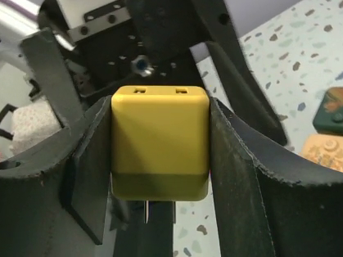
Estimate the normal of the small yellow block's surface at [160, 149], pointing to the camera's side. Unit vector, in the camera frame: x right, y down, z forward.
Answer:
[-0.03, 0.29, -0.96]
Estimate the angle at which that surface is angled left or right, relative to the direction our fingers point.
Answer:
4° left.
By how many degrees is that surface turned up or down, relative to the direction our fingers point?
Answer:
45° up.
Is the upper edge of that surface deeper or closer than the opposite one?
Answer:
Closer.
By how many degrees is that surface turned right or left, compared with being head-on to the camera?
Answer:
4° left.
